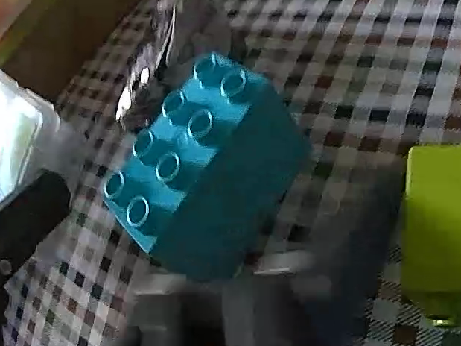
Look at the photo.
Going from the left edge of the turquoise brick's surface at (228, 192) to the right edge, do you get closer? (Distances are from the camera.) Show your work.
Normal (right, down, forward): [0.61, 0.40, -0.69]
Result: nope
